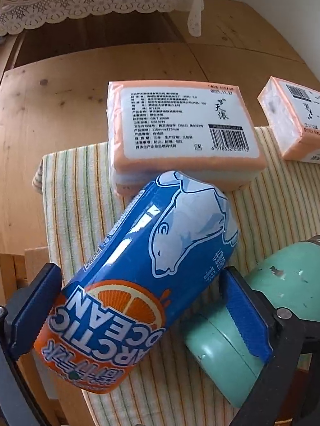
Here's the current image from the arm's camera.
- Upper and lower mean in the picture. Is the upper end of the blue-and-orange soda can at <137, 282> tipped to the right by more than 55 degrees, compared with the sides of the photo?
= No.
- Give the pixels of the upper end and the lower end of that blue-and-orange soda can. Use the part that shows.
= <207, 182> and <60, 375>
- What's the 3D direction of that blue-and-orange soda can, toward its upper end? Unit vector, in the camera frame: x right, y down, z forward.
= (0.57, -0.78, 0.26)
